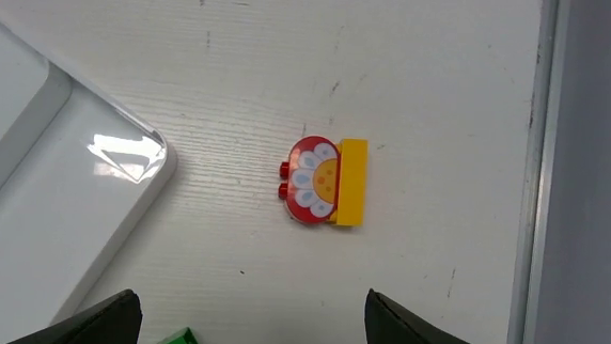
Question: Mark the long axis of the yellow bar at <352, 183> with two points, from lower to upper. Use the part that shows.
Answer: <348, 226> and <356, 139>

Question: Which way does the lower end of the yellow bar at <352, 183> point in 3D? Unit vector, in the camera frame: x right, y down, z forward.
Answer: (-0.09, 0.99, -0.14)

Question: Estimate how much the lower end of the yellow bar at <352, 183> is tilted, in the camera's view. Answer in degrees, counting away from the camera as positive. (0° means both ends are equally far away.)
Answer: -7

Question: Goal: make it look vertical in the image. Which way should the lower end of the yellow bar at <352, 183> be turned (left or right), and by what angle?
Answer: turn it right by 6 degrees

